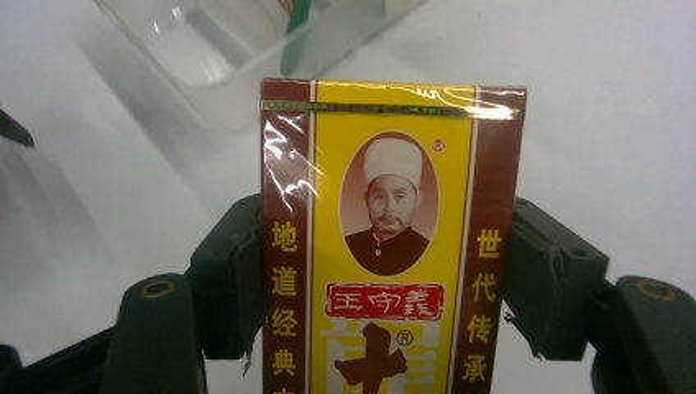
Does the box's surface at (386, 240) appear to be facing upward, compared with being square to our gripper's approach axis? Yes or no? yes
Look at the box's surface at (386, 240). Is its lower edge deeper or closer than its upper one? deeper
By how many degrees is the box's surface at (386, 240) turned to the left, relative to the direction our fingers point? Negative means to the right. 0
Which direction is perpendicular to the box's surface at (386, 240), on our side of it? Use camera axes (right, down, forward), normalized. x=0.00, y=0.16, z=-0.99
